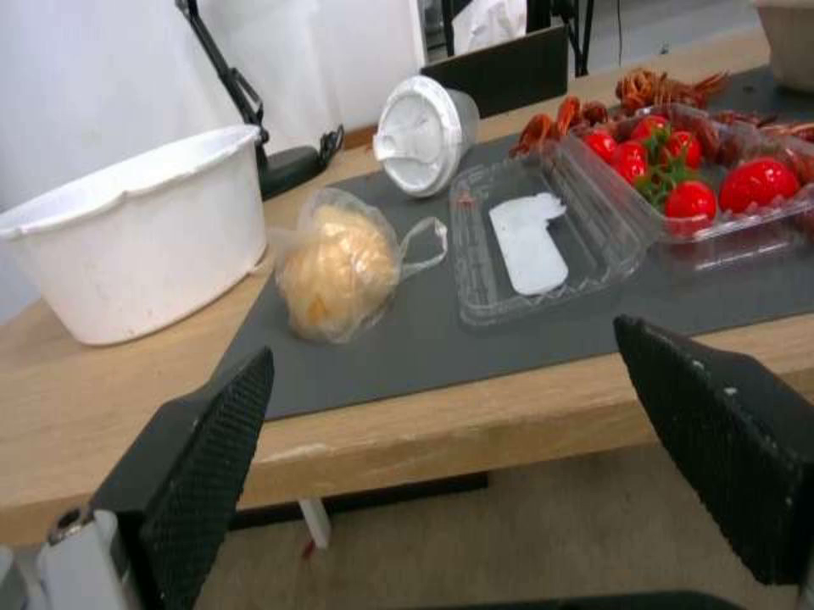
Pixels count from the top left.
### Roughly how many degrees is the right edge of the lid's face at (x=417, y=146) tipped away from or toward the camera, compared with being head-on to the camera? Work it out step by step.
Normal (right, down, forward): [-0.41, 0.37, -0.83]
Result: 23 deg toward.

